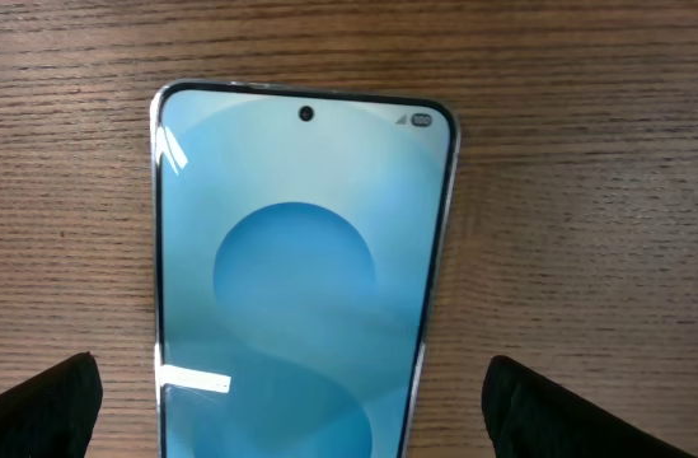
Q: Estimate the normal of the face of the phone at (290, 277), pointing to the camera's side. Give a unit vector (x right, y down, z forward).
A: [0.09, 0.27, -0.96]
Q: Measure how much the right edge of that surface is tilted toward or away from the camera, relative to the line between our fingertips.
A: toward the camera by 1°
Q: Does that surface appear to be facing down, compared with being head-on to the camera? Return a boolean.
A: true
